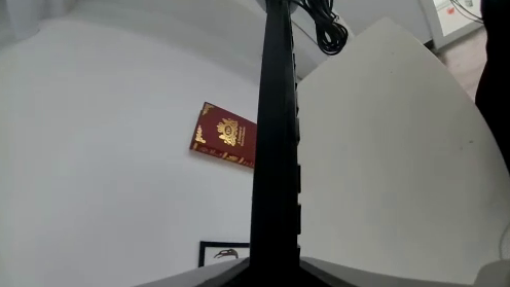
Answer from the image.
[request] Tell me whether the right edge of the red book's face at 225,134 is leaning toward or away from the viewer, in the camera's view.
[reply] away
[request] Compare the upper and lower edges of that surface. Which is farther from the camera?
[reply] upper
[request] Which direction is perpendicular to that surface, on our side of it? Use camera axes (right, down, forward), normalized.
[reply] (0.53, -0.44, -0.73)
